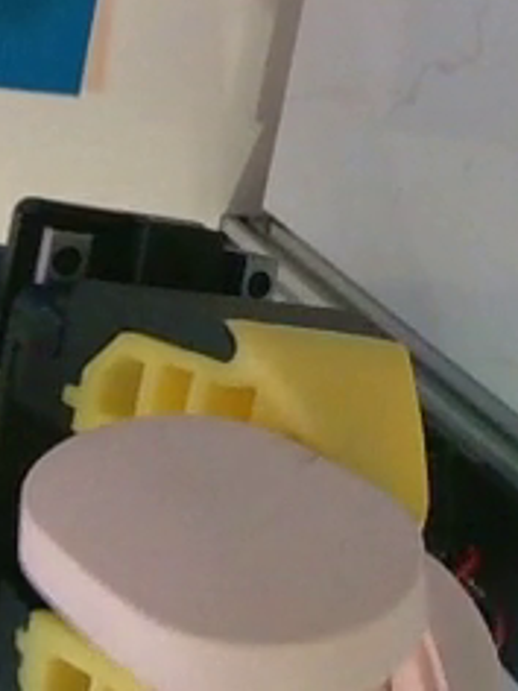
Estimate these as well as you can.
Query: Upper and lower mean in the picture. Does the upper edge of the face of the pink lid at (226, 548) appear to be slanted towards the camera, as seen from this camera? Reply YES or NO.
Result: NO
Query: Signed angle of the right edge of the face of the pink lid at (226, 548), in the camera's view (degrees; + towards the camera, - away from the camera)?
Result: -1
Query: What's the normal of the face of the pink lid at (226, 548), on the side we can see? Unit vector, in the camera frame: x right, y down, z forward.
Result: (0.02, -0.90, -0.44)
